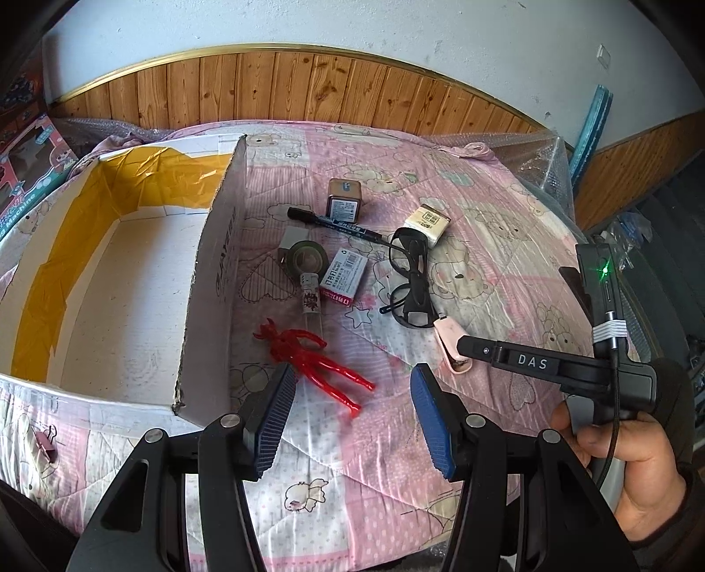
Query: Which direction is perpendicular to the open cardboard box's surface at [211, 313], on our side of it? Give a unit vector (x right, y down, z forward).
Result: x=0.96, y=-0.01, z=0.27
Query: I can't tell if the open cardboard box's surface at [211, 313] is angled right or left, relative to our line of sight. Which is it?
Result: right
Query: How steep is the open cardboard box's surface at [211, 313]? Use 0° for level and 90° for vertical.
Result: 89°
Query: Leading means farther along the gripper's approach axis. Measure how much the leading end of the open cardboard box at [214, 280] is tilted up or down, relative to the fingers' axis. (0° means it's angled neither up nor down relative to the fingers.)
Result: up by 47°
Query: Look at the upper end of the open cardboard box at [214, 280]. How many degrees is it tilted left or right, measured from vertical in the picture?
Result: right by 7°
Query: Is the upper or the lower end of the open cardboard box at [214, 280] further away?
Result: upper
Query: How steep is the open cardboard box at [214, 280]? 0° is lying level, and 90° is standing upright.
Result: 7°
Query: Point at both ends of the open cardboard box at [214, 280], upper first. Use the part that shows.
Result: [247, 136] and [209, 427]
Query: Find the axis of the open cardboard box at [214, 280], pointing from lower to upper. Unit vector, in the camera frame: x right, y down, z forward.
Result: x=-0.15, y=-0.85, z=0.50
